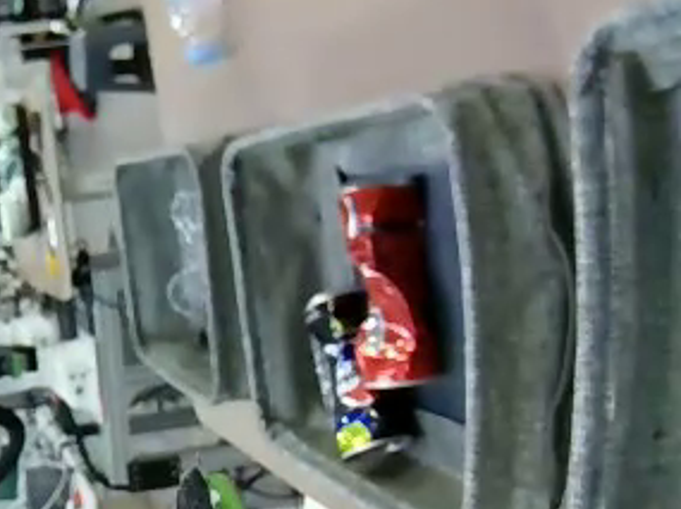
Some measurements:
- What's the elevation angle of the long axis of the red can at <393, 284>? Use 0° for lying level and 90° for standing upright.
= 0°.
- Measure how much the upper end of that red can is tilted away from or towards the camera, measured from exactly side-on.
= Away by 1°.
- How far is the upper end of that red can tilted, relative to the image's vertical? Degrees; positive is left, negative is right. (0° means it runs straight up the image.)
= 6
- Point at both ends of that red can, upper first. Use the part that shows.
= <380, 182> and <401, 386>
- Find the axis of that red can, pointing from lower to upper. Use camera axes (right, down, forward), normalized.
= (-0.11, -0.99, 0.06)
